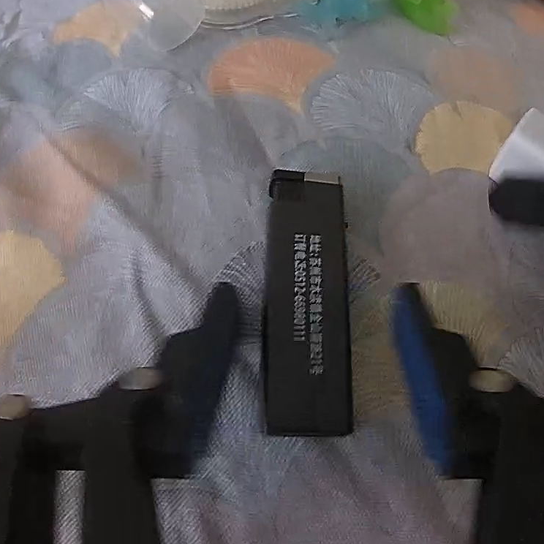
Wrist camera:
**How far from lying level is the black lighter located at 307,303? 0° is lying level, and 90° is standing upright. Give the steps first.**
Ends: upper 305,169; lower 310,436
Axis, lower to upper (right, down, forward): [0.02, -0.93, 0.37]
Up: [0.04, -0.42, -0.91]
Result: 3 degrees

